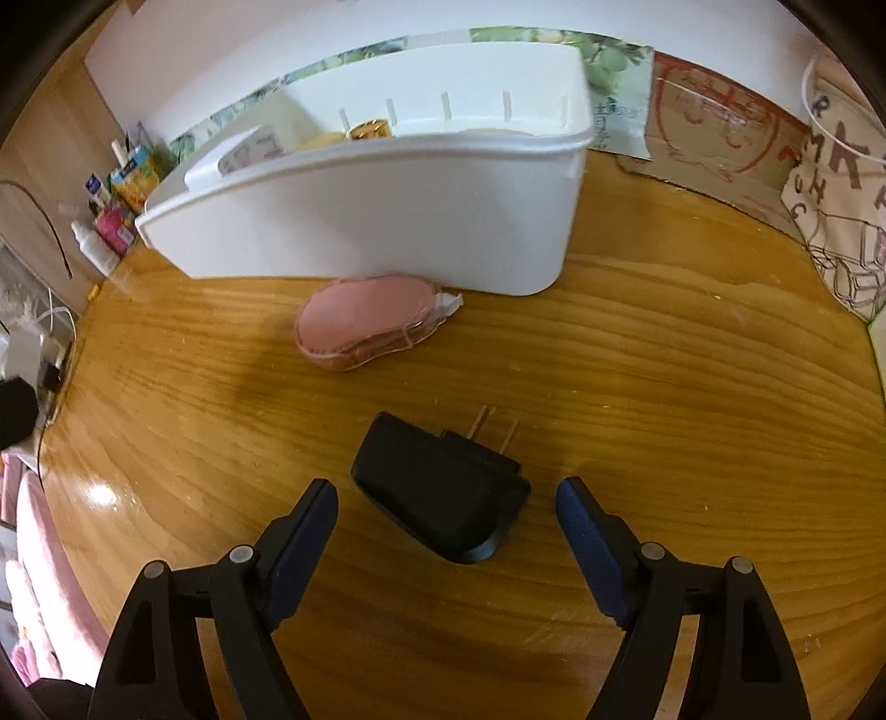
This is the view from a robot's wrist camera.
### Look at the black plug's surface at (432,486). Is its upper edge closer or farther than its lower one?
farther

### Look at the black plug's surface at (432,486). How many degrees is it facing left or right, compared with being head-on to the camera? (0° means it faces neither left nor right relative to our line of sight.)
17 degrees left

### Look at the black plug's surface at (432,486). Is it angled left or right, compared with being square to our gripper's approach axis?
left

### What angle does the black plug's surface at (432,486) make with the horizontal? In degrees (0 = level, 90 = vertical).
5 degrees

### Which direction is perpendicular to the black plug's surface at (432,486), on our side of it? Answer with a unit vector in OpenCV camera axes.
[-0.25, -0.50, -0.83]

